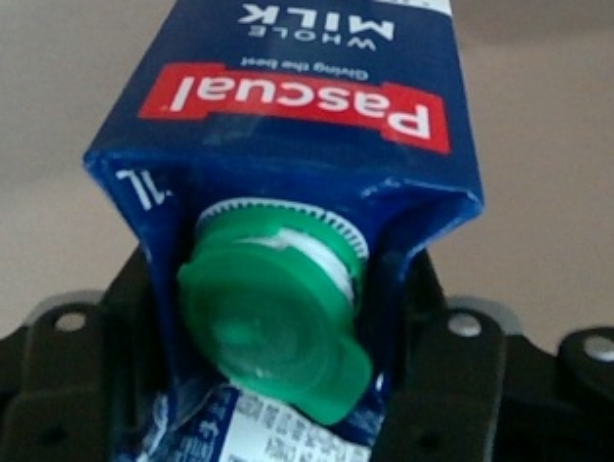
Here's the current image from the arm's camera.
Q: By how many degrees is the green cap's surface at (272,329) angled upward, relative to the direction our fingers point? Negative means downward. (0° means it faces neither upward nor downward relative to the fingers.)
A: -10
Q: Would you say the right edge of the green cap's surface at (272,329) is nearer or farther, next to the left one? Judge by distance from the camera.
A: Nearer
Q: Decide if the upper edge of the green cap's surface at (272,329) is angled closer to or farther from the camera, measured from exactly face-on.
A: Closer to the camera
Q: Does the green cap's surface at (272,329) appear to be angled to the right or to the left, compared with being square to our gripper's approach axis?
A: To the left
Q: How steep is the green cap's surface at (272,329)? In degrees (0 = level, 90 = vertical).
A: 16 degrees
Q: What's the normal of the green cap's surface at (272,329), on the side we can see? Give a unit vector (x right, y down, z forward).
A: [-0.27, 0.51, -0.81]
